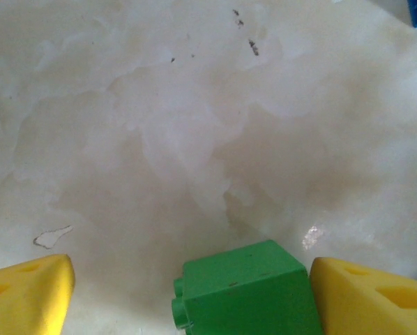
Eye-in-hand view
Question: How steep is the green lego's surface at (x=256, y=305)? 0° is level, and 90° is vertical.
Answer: 3 deg.

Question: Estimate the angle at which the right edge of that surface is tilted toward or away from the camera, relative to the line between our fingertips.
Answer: 3 deg away.

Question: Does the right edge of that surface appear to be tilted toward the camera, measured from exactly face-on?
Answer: Nope.

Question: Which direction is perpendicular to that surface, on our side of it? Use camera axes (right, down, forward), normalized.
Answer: (0.11, -0.04, -0.99)

